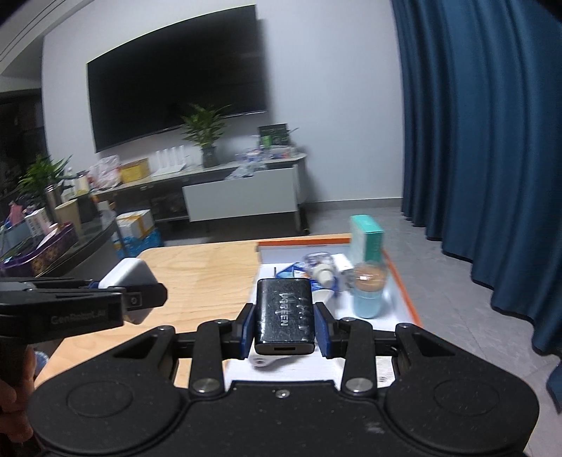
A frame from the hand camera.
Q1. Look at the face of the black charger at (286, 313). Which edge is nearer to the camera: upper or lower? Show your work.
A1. Normal (right, down, forward): x=-0.01, y=-0.75, z=-0.66
Result: The lower edge.

